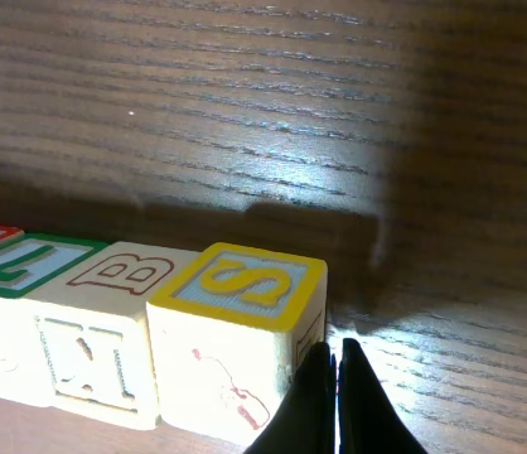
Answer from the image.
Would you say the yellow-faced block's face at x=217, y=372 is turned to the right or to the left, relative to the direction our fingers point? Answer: left
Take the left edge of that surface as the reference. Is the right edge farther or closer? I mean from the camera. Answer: closer
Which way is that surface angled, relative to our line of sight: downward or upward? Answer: down
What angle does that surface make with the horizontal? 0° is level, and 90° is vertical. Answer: 0 degrees
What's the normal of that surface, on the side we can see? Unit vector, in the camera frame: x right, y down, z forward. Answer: [-0.38, 0.36, -0.85]
